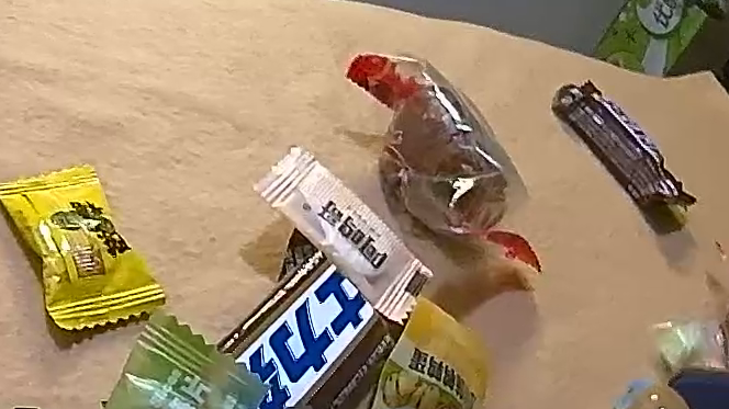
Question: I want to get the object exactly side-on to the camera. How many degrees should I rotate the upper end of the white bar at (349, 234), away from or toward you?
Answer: turn it toward me by 10 degrees

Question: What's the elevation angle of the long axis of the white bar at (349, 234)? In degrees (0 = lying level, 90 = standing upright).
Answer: 3 degrees

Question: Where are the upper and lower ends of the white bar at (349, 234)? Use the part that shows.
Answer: (278, 161) and (418, 308)

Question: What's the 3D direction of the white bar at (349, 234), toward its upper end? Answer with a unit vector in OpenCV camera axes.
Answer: [-0.69, -0.70, 0.19]

